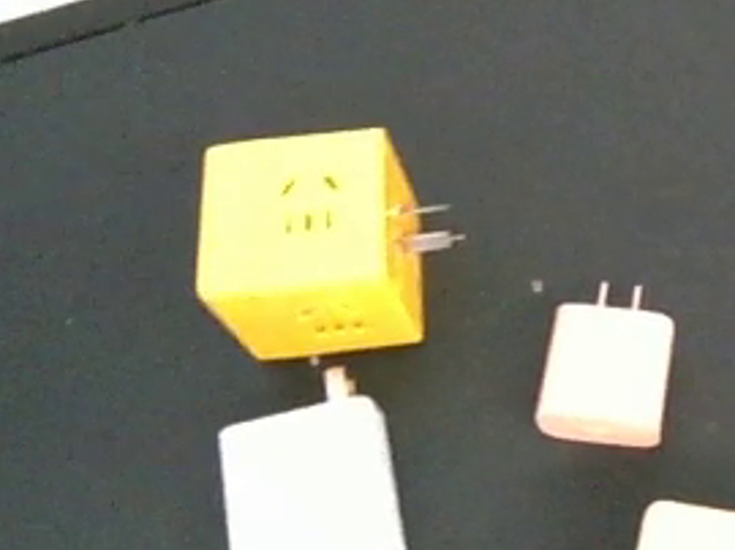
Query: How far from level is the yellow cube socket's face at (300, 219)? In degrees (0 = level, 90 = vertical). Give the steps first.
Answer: Normal (right, down, forward): [-0.24, -0.40, -0.88]
Up: [-0.25, -0.45, -0.85]
Result: 4°
